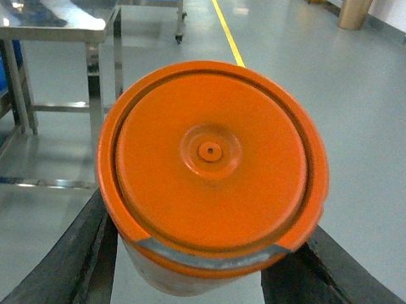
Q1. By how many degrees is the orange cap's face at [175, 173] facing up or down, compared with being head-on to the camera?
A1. 7° up

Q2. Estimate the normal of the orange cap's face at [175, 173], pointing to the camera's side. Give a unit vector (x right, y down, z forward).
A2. (0.14, -0.17, -0.97)

